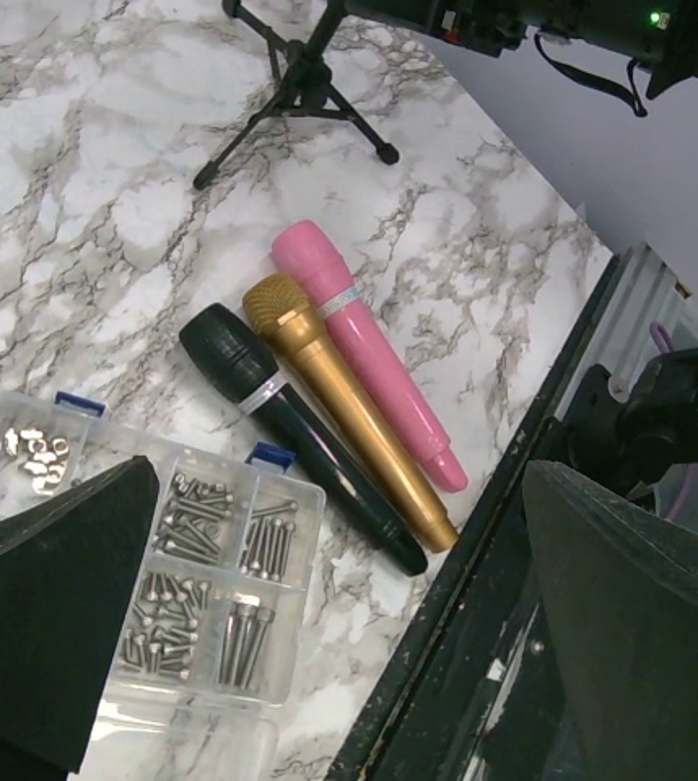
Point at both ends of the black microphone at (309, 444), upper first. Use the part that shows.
(194, 317) and (424, 570)
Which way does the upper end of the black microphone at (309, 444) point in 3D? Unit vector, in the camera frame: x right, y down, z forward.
(-0.64, -0.74, -0.18)
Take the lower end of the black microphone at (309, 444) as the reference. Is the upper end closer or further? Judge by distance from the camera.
closer
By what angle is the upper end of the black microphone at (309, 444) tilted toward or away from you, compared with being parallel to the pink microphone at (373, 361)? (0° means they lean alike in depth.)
toward me by 4 degrees
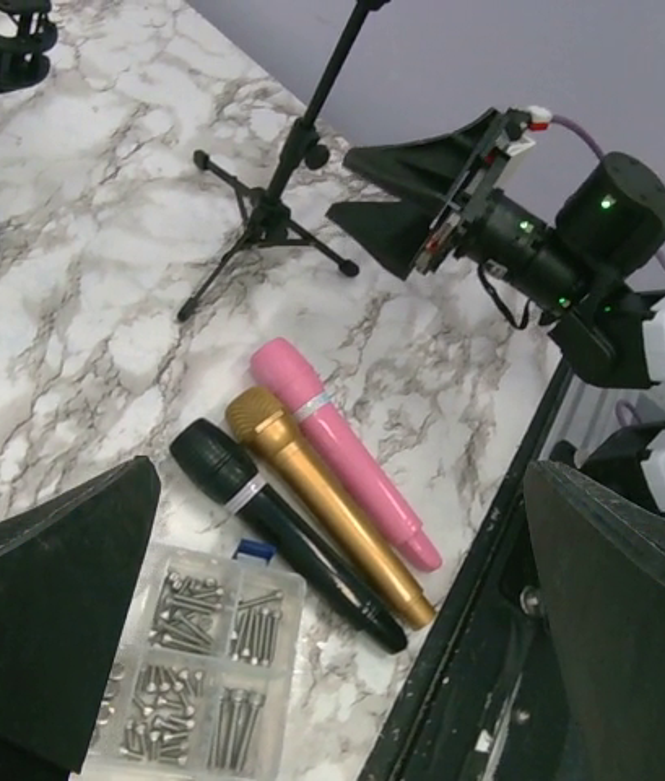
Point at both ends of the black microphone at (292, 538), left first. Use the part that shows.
(183, 431) and (405, 647)
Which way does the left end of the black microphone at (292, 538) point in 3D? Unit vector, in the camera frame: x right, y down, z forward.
(-0.70, -0.71, -0.06)
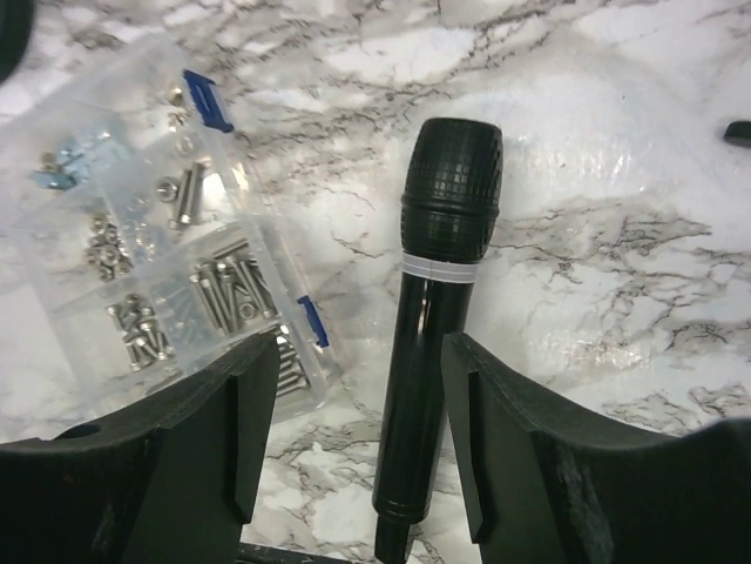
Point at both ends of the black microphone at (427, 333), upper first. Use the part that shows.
(465, 119) and (385, 563)
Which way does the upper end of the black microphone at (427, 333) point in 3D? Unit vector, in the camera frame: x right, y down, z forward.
(0.14, -0.96, -0.26)
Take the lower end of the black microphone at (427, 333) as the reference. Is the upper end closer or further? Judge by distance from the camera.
closer
